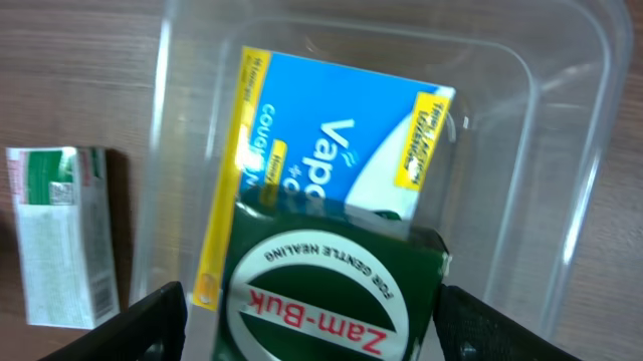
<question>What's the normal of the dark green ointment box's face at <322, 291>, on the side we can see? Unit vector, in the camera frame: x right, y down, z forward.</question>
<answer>[-0.16, 0.05, -0.99]</answer>
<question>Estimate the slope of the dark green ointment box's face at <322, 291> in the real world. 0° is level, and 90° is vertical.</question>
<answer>2 deg</answer>
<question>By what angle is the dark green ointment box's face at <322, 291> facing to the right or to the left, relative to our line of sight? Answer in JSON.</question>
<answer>{"direction": "left", "degrees": 10}</answer>
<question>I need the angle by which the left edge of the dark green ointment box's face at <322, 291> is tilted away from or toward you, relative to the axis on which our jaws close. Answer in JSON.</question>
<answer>{"direction": "away", "degrees": 9}</answer>
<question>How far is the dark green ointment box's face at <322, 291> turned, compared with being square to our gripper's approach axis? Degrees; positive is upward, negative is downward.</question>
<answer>22</answer>
